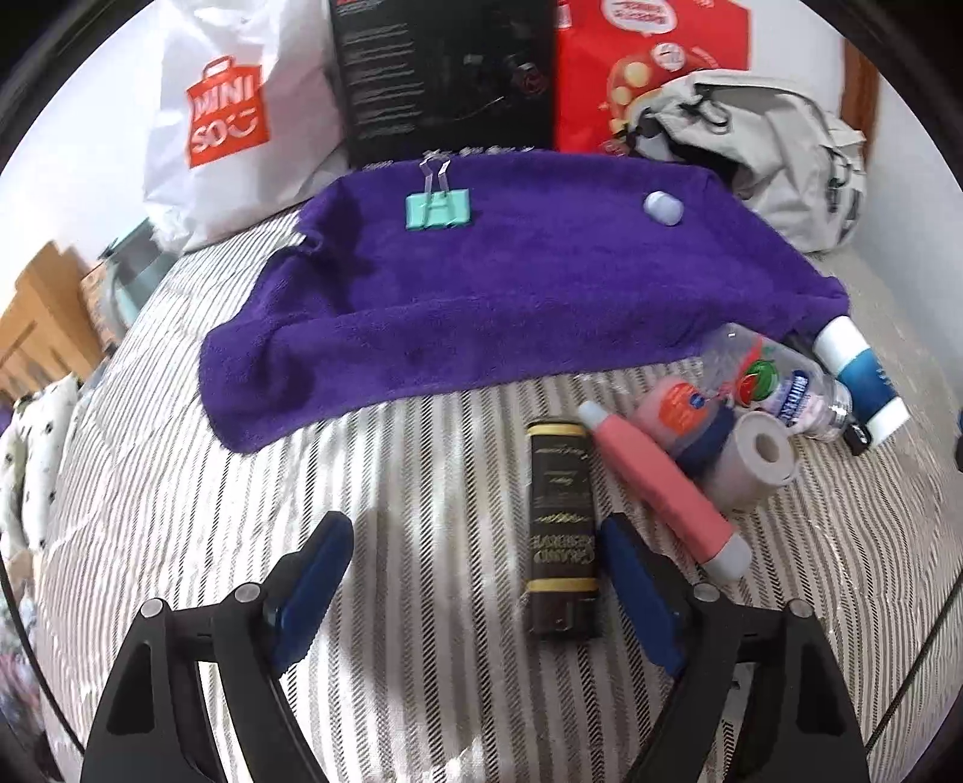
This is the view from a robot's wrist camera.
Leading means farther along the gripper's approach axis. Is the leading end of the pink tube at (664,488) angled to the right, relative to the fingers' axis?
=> no
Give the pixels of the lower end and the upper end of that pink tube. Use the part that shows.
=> (741,575) and (581,404)
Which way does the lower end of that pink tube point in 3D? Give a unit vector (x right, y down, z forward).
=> (0.56, 0.62, -0.54)
